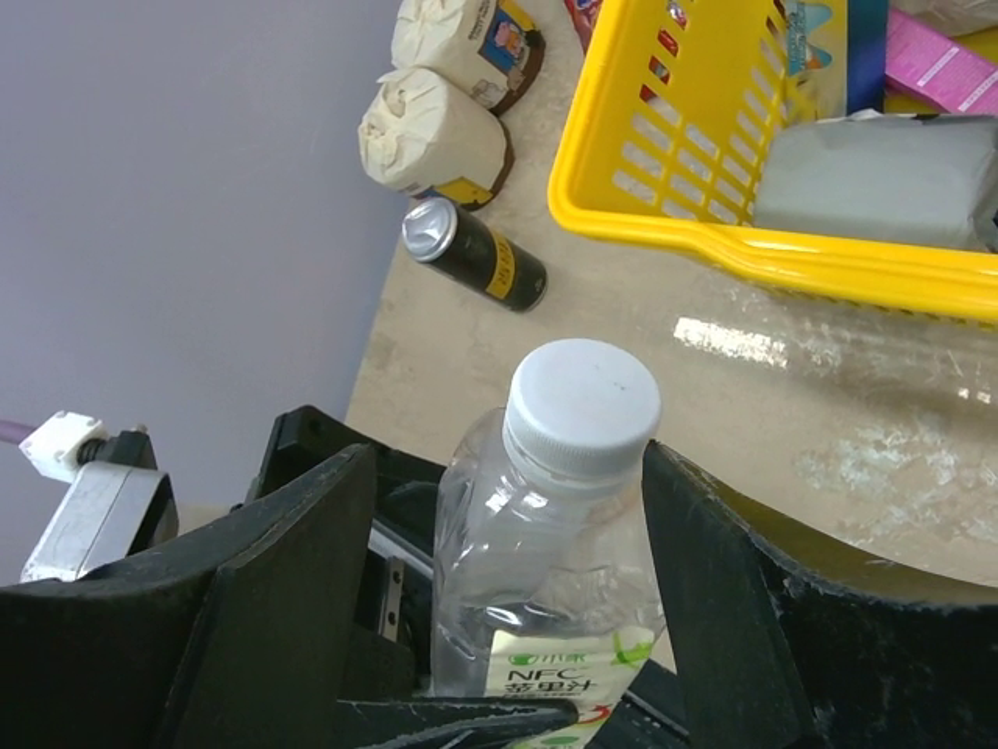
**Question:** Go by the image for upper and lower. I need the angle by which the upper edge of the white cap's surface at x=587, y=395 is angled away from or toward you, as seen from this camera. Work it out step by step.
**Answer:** Normal (right, down, forward): [0.10, -0.66, -0.75]
Result: 40° away.

